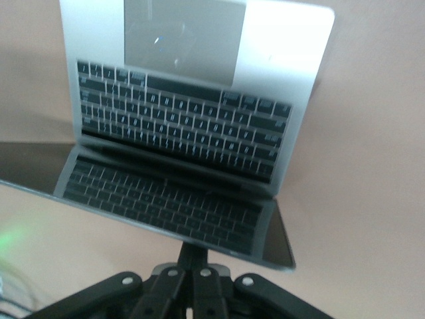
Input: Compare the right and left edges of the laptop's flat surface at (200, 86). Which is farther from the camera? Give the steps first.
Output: Normal (right, down, forward): (-0.27, 0.41, -0.87)
Result: the left edge
